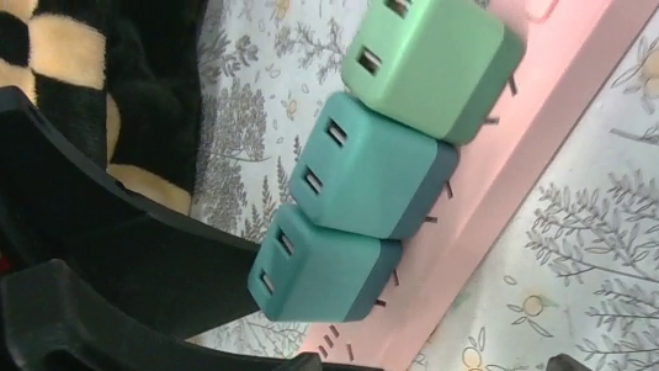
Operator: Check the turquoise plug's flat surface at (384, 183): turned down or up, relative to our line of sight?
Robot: Down
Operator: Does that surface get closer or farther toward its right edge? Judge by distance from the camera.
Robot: Farther
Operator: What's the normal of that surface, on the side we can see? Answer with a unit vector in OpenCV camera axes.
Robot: [0.42, 0.52, -0.75]
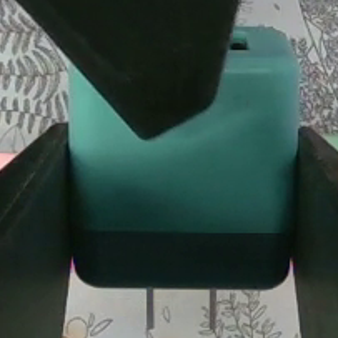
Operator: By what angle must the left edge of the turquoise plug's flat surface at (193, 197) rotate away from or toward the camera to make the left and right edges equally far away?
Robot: Turn it away from the camera by 2°
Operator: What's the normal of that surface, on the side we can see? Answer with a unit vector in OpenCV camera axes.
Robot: [0.01, 0.45, -0.90]
